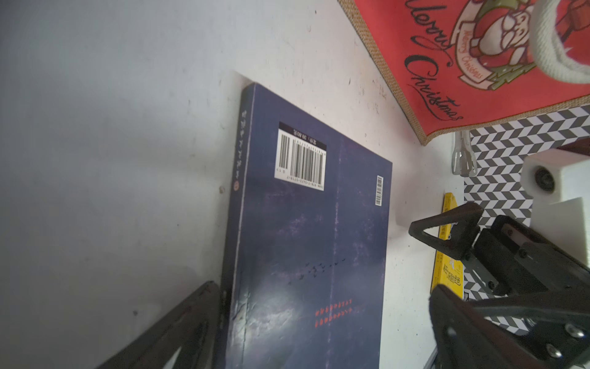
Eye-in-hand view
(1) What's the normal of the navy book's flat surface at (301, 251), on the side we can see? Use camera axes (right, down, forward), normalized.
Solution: (0.67, -0.06, -0.74)
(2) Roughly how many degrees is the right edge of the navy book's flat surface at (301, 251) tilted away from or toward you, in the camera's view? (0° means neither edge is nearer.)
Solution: away by 45°
